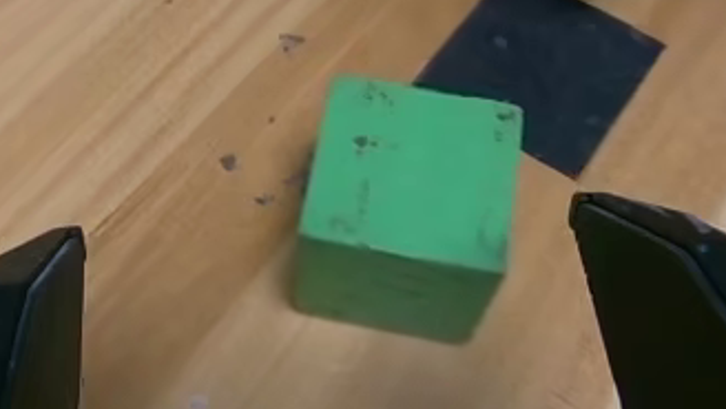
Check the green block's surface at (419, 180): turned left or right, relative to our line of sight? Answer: Right
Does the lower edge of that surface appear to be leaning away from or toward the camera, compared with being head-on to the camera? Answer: Toward the camera
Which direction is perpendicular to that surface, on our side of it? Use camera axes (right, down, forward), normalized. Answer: [0.08, -0.49, -0.87]
